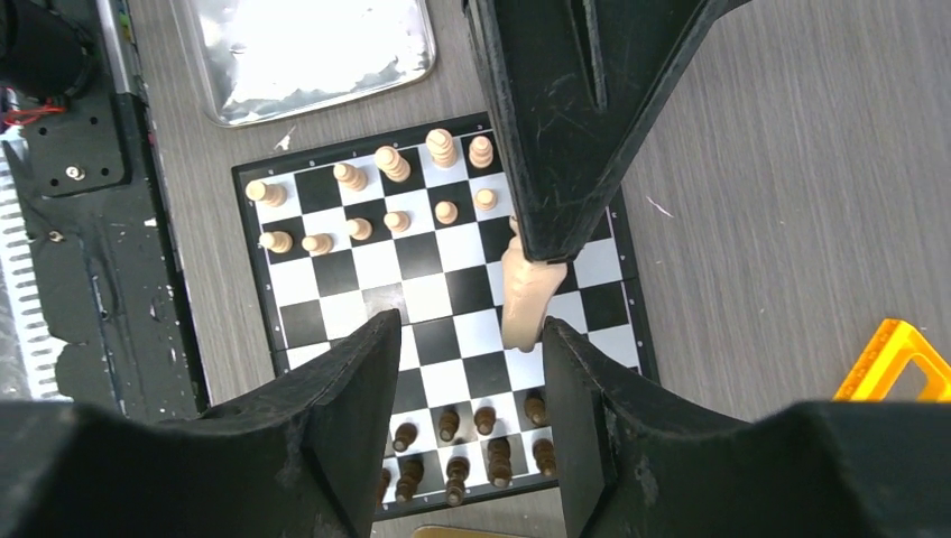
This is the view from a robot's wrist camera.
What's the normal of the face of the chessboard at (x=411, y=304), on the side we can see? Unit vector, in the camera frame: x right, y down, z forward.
[-0.02, 0.02, -1.00]

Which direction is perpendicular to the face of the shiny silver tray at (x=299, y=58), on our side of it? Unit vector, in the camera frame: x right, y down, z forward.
[-0.02, 0.01, -1.00]

